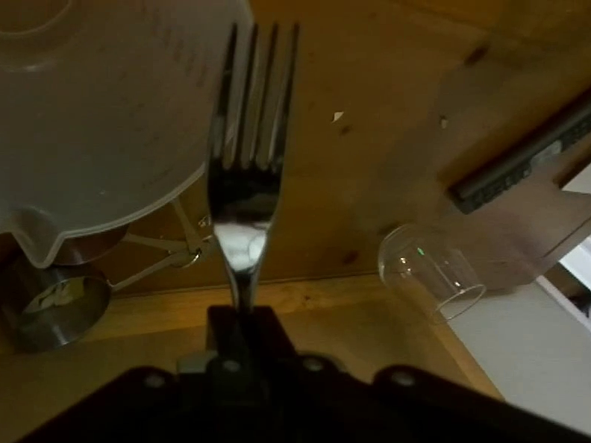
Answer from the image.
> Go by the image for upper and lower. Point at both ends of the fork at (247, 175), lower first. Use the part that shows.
(238, 311) and (256, 24)
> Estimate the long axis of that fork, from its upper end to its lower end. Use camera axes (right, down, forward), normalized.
x=-0.06, y=1.00, z=-0.02
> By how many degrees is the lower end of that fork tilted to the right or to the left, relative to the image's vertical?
4° left.
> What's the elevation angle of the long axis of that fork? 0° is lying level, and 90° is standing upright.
42°.
